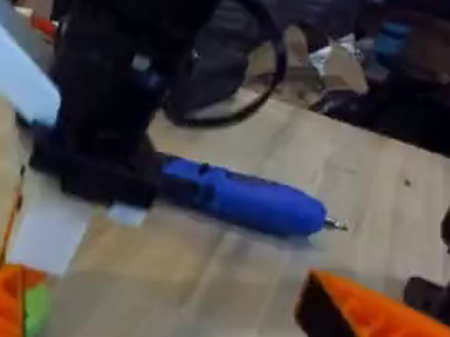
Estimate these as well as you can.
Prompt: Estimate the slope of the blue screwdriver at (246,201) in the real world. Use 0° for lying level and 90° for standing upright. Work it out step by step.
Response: Ends: left (156,174); right (345,231)
Axis, right to left (right, down, forward): (-0.95, -0.31, -0.10)
Up: (0.32, -0.86, -0.39)
Result: 0 deg.

